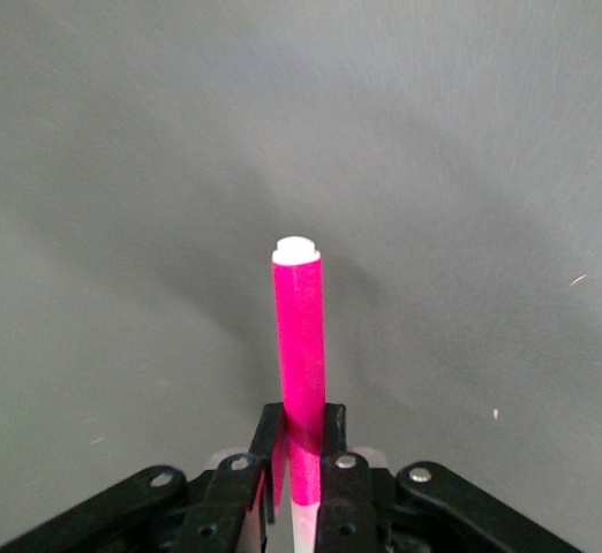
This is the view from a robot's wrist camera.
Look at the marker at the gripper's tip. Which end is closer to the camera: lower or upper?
Upper
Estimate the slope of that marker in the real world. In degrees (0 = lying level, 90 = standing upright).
2 degrees
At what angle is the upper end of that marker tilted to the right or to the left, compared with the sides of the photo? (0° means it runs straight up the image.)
Left by 2 degrees
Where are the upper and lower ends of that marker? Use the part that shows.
297,236 and 307,552
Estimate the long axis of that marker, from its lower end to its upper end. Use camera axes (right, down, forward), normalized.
[-0.03, -0.95, -0.30]
